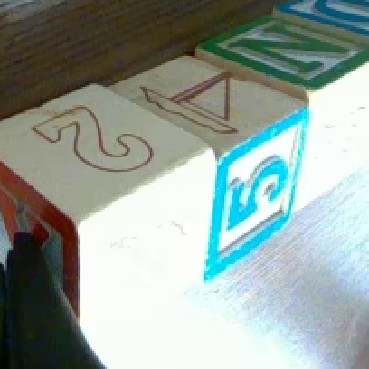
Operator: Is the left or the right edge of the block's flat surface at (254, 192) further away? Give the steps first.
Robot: Normal (right, down, forward): [0.76, 0.40, -0.51]
Result: right
